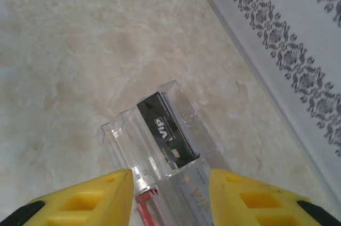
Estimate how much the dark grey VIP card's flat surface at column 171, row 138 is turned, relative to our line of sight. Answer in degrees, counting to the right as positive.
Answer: -40
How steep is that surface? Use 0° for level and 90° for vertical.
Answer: 69 deg
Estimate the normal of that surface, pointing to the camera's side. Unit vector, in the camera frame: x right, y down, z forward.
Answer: (-0.62, 0.18, -0.76)
